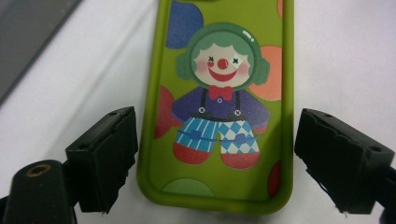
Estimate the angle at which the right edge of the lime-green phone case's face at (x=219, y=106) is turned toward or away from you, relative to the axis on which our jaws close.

toward me by 1 degree

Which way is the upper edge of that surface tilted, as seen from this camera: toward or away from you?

away from me

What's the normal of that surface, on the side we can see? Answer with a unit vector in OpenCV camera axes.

(-0.02, -0.17, -0.98)

